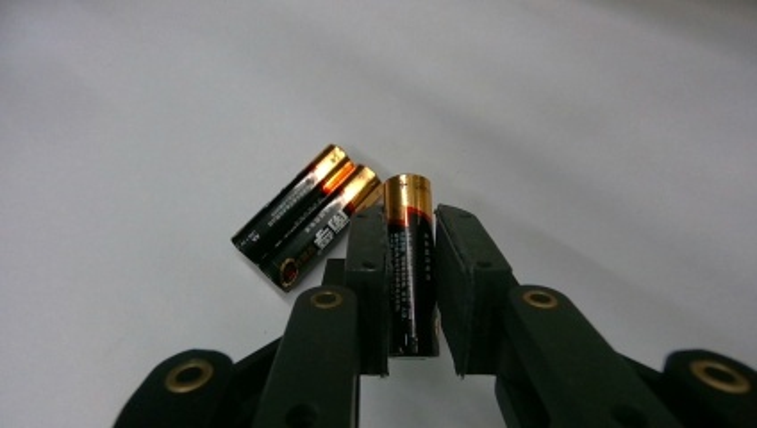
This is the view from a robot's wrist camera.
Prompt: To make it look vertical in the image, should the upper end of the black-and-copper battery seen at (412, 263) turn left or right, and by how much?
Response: Turn it 3° right.

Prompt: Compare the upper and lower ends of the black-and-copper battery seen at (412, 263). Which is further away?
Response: Upper.

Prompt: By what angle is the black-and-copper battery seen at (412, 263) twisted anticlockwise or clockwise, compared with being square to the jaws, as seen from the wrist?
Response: 2° anticlockwise.

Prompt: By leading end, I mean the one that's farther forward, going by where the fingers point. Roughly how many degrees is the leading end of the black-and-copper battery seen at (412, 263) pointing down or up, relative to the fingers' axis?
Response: 53° up.

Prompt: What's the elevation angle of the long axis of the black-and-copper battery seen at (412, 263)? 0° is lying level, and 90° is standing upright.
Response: 7°.

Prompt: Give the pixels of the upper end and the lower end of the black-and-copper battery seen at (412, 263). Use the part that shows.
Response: (407, 175) and (417, 356)

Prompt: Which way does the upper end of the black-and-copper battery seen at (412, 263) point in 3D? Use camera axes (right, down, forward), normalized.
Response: (-0.03, -0.95, 0.32)

